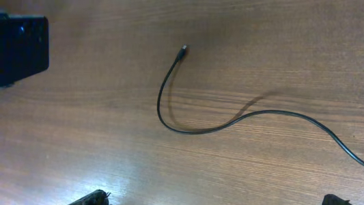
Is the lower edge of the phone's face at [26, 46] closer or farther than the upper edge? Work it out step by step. Normal (right, down, forward): [0.97, 0.22, -0.04]
Result: Farther.
